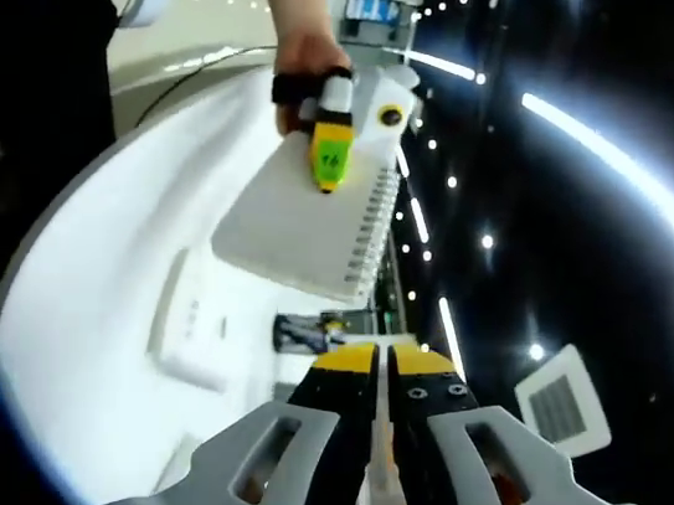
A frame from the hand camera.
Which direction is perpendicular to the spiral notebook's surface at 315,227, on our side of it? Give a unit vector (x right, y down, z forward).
x=0.12, y=-0.56, z=-0.82

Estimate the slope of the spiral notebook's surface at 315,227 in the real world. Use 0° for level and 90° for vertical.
82 deg

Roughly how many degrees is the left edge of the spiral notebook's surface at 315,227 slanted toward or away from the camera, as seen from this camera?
toward by 5 deg

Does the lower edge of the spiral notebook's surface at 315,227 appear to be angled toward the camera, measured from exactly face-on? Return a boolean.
true

